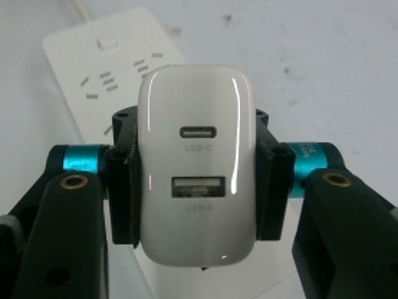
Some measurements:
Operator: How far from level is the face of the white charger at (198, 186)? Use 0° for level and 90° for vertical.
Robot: 31°
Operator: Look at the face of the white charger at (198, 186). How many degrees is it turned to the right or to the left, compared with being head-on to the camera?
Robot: 4° right
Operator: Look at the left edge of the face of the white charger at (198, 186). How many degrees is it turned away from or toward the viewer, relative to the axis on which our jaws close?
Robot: 3° away
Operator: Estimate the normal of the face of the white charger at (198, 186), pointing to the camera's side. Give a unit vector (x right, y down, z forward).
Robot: x=0.07, y=0.03, z=-1.00
